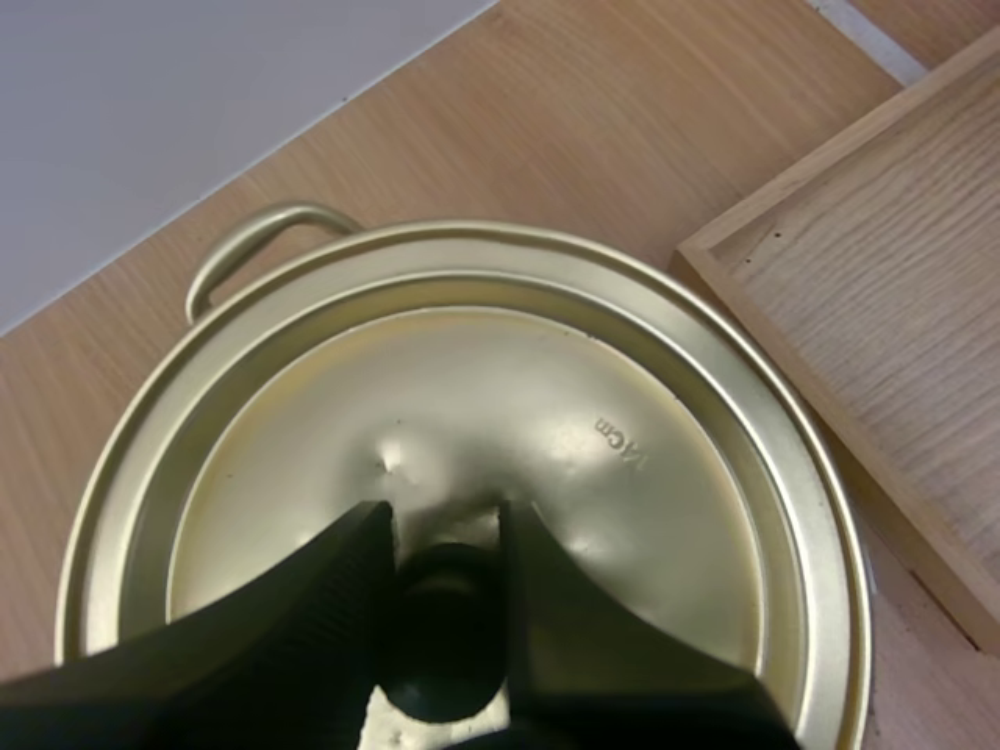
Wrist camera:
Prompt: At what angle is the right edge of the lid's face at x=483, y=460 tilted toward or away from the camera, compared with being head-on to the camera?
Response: 5° toward

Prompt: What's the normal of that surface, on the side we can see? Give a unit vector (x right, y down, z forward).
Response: x=-0.05, y=-0.11, z=-0.99

